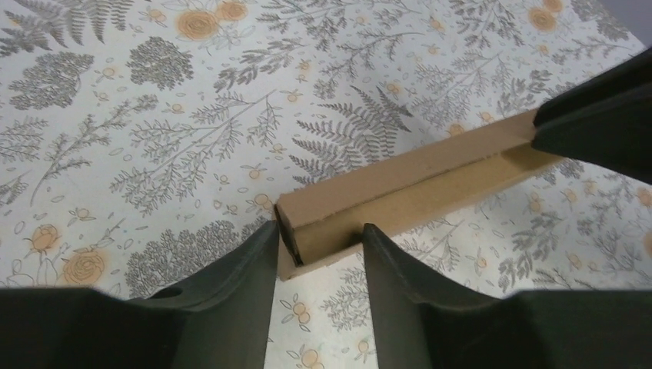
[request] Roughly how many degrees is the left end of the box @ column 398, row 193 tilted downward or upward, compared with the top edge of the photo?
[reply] Downward by 22°
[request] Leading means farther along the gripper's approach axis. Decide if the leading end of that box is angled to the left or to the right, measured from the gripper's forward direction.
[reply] To the right
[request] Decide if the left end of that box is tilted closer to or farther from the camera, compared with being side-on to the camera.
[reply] Closer to the camera
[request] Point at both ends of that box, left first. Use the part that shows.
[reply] column 267, row 245 and column 549, row 133
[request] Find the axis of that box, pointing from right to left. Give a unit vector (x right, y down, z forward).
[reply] (-0.91, 0.33, -0.23)
